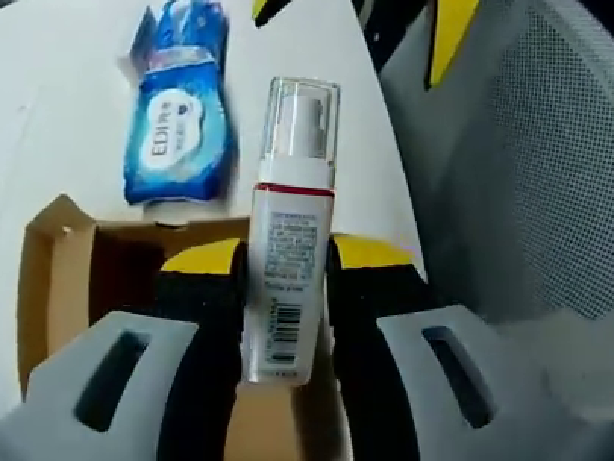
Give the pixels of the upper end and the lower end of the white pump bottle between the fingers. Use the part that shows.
(307, 79) and (271, 385)

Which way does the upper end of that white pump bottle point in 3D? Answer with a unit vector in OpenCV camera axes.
(0.10, -0.99, -0.01)

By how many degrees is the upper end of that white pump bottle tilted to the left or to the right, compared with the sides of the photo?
right by 7°

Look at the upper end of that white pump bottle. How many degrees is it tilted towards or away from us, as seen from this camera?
towards by 2°

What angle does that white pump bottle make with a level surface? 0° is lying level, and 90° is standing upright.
14°

